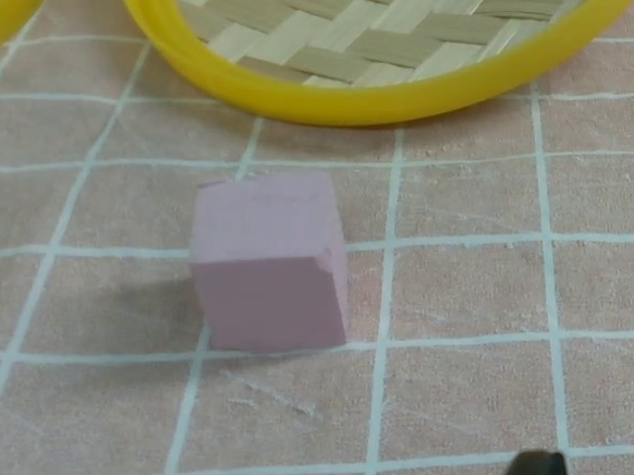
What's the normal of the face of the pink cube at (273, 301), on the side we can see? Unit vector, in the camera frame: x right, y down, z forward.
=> x=-0.07, y=0.66, z=-0.74
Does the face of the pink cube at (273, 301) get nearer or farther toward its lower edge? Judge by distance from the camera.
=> farther
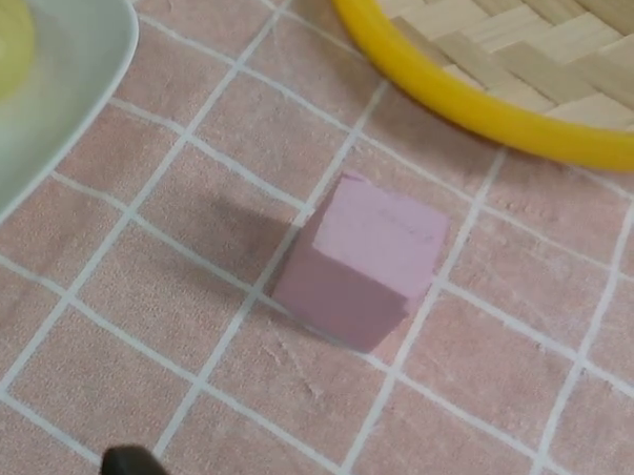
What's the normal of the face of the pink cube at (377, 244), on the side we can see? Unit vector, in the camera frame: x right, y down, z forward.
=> x=0.36, y=-0.51, z=-0.78
